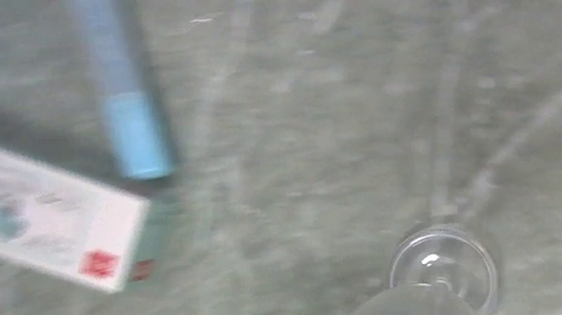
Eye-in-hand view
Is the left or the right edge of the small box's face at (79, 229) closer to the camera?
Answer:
The right edge
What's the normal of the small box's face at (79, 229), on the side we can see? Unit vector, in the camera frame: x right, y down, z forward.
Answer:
[-0.25, -0.08, -0.96]
